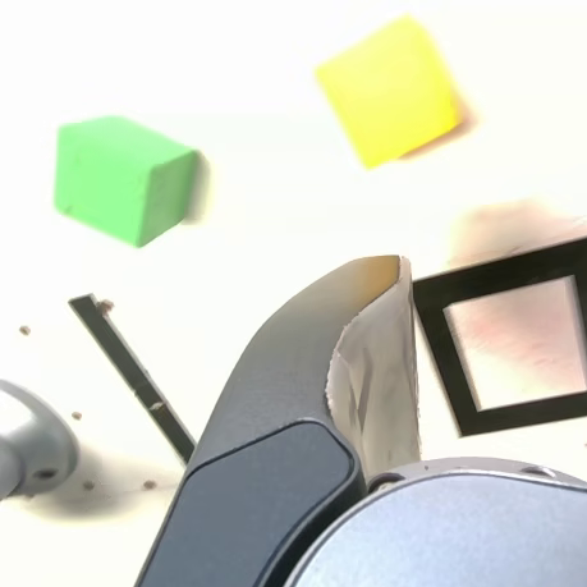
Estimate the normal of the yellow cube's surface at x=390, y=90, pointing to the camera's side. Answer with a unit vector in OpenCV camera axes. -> (-0.28, 0.45, -0.85)
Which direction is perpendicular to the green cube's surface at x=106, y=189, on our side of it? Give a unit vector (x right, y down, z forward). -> (-0.29, 0.44, -0.85)
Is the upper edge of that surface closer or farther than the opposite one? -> Closer
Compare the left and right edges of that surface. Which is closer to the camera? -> The right edge
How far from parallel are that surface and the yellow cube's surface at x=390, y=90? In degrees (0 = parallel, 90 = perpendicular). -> 1 degree
